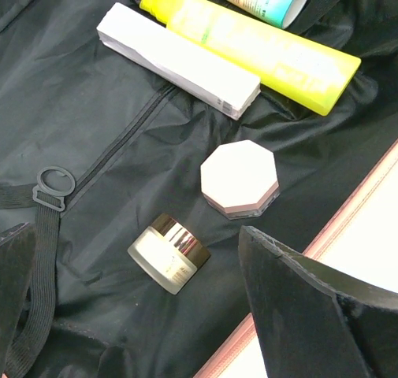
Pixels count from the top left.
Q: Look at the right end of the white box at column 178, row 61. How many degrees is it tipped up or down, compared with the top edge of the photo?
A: 30° down
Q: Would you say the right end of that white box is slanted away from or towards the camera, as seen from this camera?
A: Towards the camera
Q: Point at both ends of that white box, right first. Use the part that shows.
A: column 252, row 104 and column 101, row 16
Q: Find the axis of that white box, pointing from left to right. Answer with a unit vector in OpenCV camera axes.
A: (0.81, 0.57, -0.16)
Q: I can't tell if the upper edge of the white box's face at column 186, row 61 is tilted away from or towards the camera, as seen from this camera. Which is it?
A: Away from the camera
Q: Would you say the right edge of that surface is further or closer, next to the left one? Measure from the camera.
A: Closer
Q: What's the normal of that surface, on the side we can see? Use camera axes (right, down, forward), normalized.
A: (-0.08, -0.16, -0.98)
